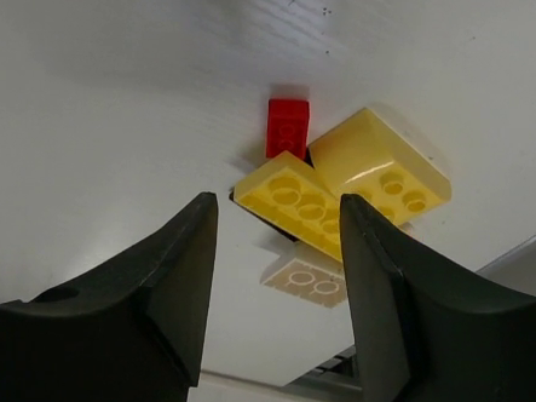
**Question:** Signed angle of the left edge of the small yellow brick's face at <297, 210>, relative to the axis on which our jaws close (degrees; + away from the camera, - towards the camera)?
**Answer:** -3

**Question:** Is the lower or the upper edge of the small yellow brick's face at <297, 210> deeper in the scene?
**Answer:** The lower edge.

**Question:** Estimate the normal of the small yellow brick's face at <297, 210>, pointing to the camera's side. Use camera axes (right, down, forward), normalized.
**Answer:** [0.03, 0.78, -0.63]

